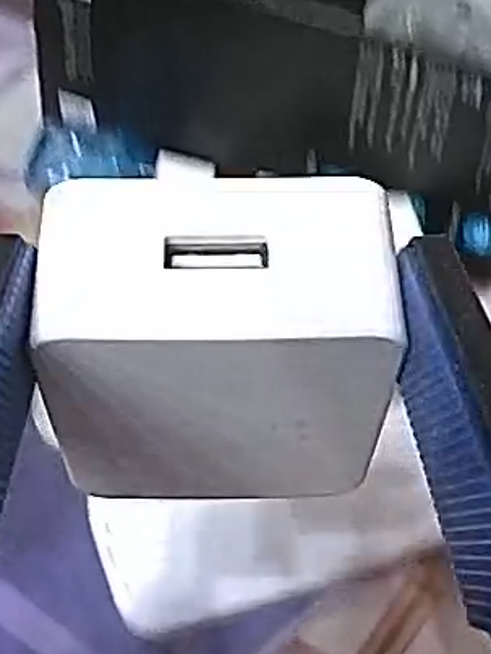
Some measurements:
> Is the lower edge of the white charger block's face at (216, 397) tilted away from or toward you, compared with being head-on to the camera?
away from me
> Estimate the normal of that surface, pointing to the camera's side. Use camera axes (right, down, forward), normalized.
(0.01, 0.82, -0.57)
